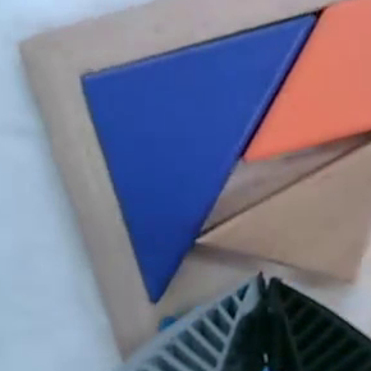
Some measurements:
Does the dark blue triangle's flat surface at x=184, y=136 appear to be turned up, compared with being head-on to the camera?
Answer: nope
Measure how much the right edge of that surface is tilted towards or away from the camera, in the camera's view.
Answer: 9° towards
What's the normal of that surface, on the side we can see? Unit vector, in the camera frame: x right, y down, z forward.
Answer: [-0.16, 0.23, -0.96]
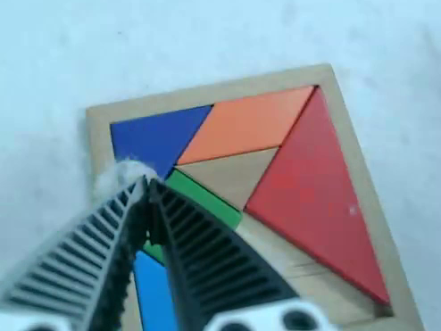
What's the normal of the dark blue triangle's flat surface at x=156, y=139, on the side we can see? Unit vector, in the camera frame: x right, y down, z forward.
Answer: [0.14, -0.14, -0.98]
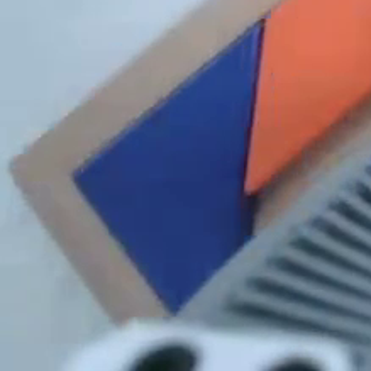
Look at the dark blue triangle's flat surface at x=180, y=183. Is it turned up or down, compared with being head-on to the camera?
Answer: down
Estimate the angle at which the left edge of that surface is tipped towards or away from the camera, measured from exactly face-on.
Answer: 28° away
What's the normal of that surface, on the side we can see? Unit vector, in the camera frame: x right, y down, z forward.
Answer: [-0.45, 0.24, -0.86]
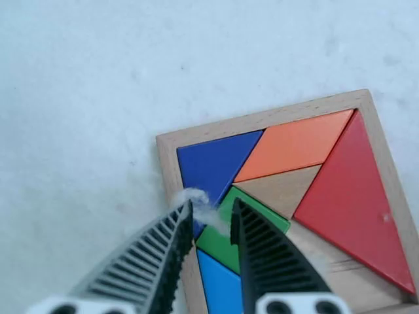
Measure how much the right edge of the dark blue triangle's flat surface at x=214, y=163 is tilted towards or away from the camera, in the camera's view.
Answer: 1° towards
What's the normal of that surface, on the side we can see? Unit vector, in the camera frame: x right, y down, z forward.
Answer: [-0.03, -0.14, -0.99]
